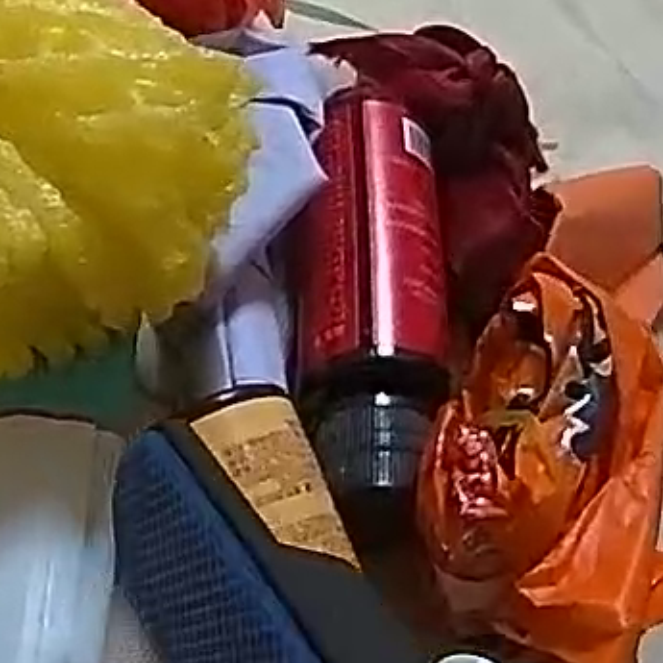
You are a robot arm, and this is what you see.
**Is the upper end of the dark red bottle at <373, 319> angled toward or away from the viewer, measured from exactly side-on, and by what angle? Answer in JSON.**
{"direction": "away", "degrees": 32}

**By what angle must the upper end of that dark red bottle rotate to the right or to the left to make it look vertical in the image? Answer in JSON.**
{"turn": "none", "degrees": 0}

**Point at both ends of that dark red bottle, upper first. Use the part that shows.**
<366, 89> and <362, 549>

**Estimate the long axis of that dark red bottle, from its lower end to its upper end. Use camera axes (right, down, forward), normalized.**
x=0.01, y=-0.86, z=0.51

